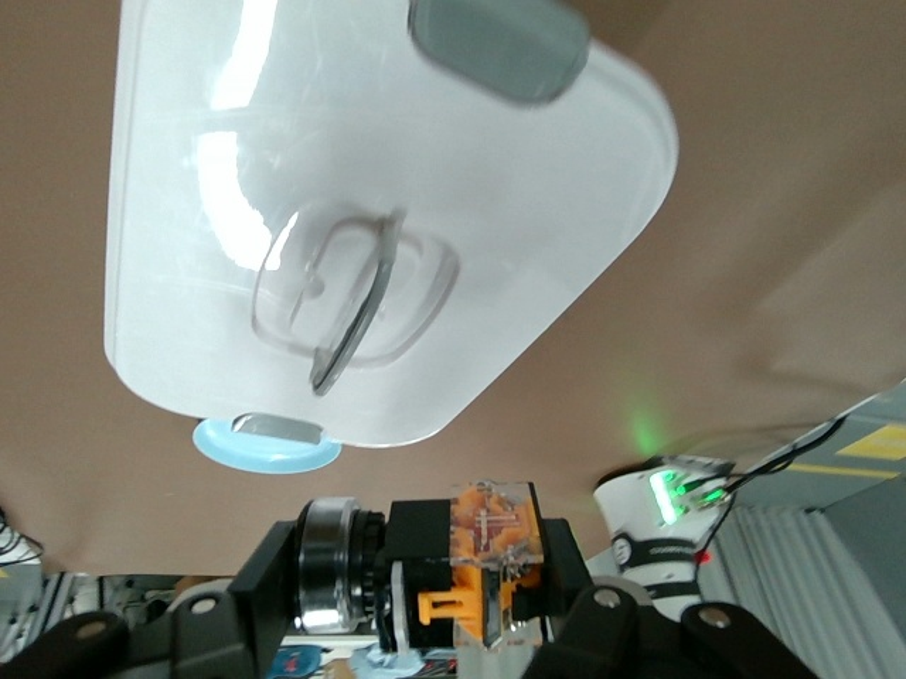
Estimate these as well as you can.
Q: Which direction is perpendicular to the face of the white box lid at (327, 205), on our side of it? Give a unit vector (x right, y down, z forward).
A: [0.06, 0.80, -0.60]
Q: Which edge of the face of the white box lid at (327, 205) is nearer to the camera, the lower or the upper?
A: Upper
